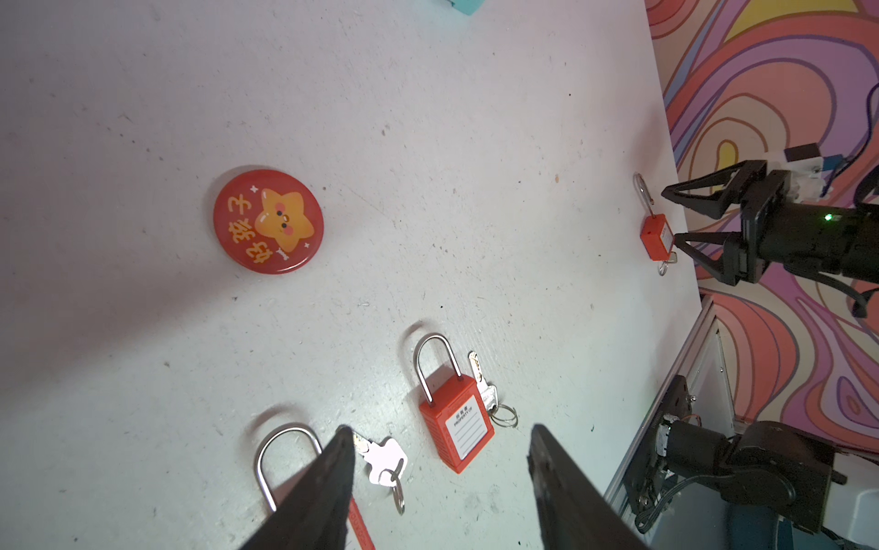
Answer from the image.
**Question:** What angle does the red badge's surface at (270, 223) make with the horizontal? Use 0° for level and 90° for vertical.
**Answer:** 3 deg.

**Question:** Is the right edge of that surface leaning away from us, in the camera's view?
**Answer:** Yes.

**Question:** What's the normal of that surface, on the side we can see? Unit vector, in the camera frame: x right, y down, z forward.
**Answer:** (0.61, -0.01, -0.79)

